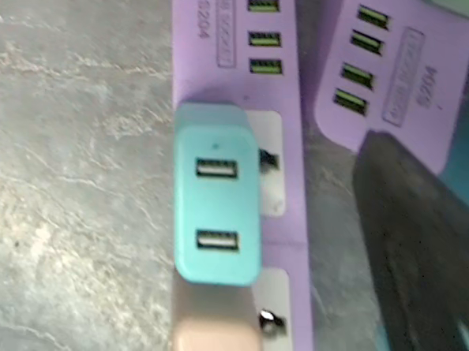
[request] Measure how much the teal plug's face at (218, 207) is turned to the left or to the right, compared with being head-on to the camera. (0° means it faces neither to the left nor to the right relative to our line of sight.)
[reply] to the right by 3 degrees
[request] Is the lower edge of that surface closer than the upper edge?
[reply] nope
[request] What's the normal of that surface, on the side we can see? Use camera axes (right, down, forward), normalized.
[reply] (0.07, 0.26, -0.96)
